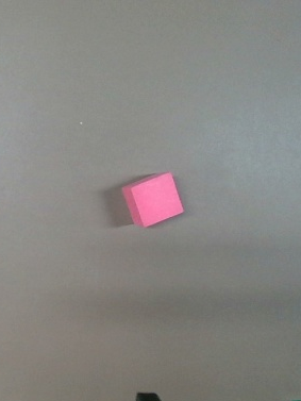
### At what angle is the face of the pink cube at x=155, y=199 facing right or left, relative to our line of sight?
16 degrees right

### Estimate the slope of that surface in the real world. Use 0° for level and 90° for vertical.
0 degrees

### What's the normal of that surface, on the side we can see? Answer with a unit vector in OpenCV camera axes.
[0.26, 0.03, -0.97]

